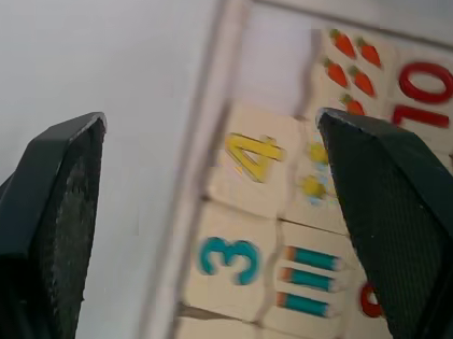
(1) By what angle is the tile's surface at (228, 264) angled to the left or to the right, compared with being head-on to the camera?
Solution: Right by 7 degrees.
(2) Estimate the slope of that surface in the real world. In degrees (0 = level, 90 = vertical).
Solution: 1 degree.
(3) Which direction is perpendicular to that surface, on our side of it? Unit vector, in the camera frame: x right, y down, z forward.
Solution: [0.11, 0.06, -0.99]
